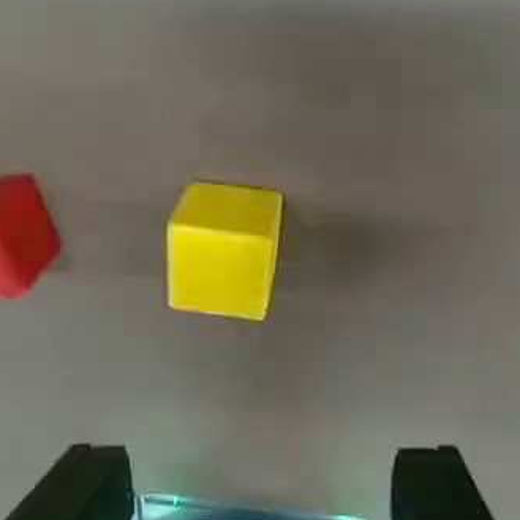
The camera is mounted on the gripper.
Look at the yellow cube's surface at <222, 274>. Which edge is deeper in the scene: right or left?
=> the left edge
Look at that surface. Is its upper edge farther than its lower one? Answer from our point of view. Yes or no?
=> no
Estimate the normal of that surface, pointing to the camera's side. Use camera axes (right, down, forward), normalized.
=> x=-0.15, y=0.48, z=-0.86
